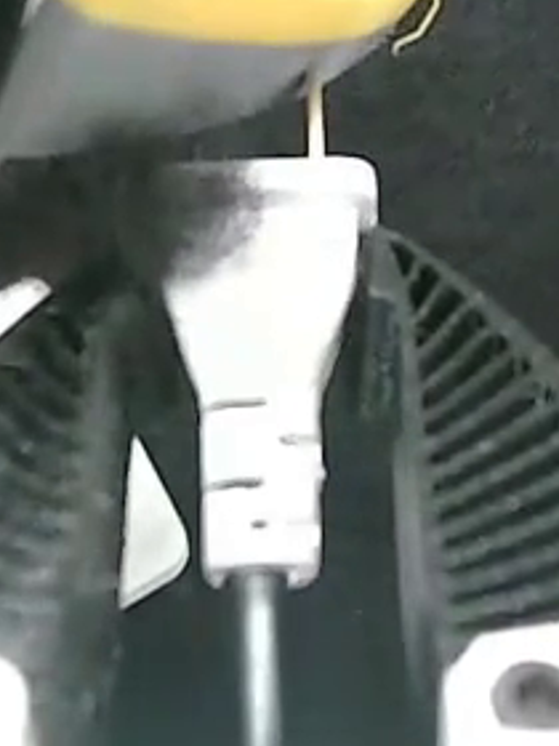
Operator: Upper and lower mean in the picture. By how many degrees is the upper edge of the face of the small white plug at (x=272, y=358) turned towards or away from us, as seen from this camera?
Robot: Away by 14 deg.
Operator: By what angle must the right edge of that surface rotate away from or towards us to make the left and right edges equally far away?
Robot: Turn it away from us by 1 deg.
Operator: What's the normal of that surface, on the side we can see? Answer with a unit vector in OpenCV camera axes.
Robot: [-0.02, -0.24, -0.97]
